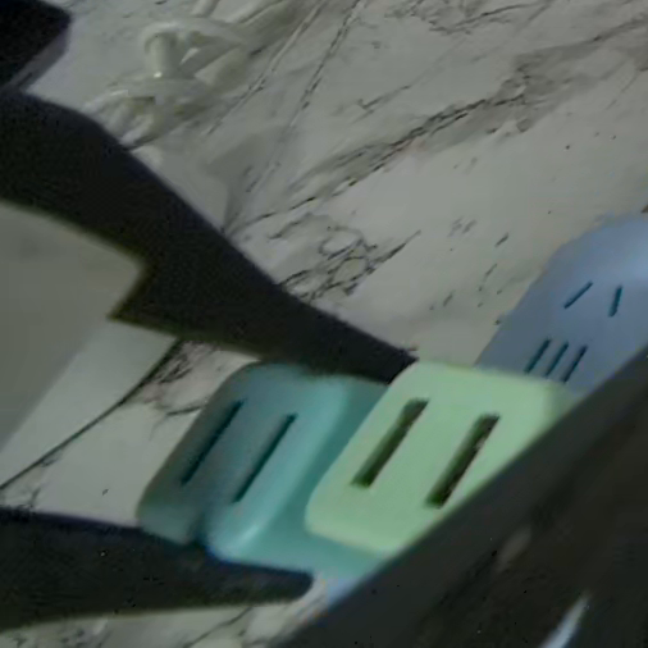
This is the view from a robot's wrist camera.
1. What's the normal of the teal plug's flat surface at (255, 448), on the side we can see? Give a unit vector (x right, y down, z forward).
[-0.74, -0.44, -0.51]
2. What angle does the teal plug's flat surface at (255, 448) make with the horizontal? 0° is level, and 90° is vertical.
4 degrees
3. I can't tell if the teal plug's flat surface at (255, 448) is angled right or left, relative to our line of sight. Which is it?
Left
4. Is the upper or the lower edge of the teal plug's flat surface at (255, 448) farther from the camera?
Upper
